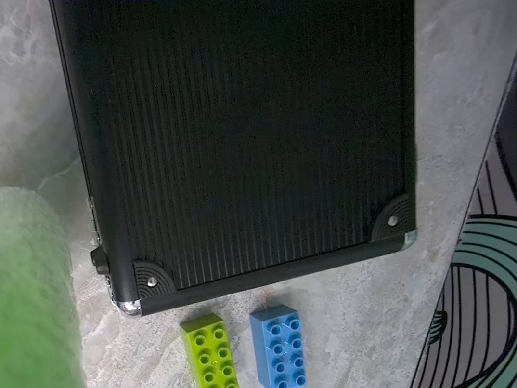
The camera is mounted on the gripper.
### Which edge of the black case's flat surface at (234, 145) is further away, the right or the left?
Right

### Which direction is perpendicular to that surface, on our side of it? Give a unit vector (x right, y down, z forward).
(0.52, -0.01, -0.85)

